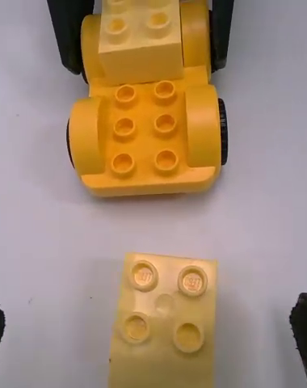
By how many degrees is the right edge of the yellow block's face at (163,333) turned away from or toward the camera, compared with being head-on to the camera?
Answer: 3° toward the camera
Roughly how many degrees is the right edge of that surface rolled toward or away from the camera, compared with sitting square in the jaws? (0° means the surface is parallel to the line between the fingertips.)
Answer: 6° toward the camera
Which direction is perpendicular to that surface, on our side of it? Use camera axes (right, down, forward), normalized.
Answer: x=-0.09, y=-0.30, z=-0.95
